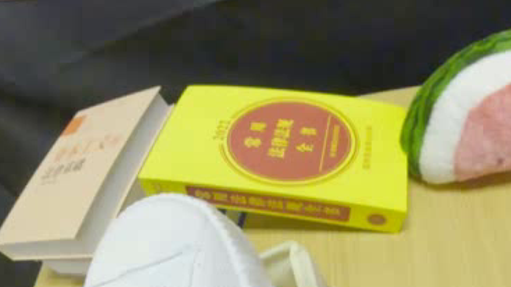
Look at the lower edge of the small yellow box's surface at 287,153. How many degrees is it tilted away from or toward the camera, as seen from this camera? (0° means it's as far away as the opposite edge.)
42° toward.
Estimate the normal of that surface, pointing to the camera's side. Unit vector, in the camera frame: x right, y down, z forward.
x=-0.10, y=-0.68, z=-0.72
